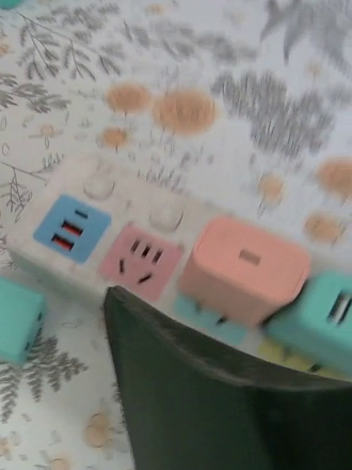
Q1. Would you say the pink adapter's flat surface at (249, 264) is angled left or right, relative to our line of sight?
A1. right

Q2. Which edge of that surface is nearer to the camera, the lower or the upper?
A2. lower

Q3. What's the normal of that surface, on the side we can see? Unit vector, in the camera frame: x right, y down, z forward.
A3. [0.14, -0.42, -0.90]

